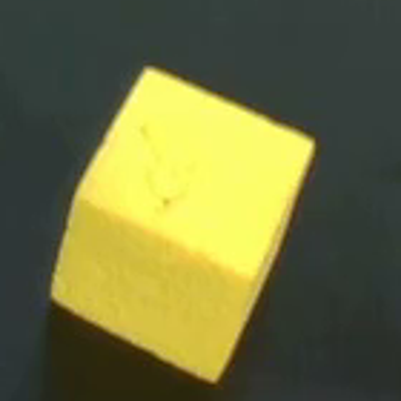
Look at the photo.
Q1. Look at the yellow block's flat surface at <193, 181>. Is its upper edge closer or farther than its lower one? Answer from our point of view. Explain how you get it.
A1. Normal (right, down, forward): x=0.19, y=-0.58, z=-0.79
Result: Farther.

